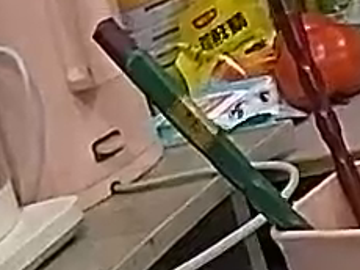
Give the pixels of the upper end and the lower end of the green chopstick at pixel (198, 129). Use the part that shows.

(101, 22) and (301, 235)

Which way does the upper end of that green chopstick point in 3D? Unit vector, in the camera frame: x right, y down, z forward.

[-0.71, -0.69, -0.11]

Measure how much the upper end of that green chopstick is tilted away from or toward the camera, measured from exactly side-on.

toward the camera by 7°

